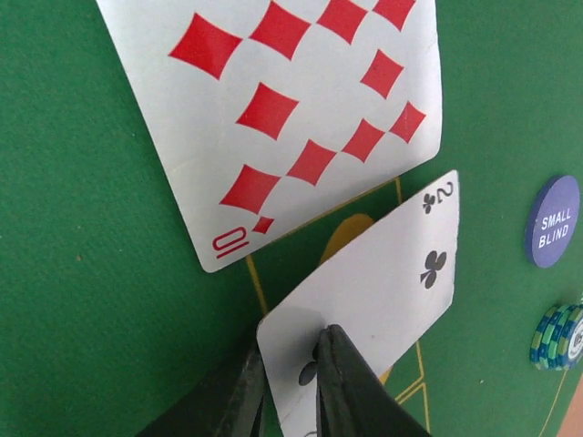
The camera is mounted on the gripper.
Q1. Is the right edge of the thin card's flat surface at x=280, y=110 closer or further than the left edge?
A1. Further.

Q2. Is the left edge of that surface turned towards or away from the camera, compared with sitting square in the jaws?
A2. Towards.

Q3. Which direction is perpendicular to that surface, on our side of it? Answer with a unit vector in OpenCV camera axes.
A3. [0.53, 0.24, -0.82]

